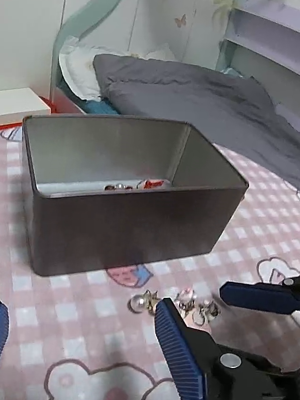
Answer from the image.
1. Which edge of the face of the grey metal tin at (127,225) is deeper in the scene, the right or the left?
Right
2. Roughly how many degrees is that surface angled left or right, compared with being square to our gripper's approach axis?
15 degrees right
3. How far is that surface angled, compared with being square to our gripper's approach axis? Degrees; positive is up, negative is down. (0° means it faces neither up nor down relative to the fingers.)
-32
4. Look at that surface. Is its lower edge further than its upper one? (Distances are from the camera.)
Yes
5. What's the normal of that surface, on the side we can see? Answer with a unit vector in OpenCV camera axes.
[0.38, 0.65, -0.66]
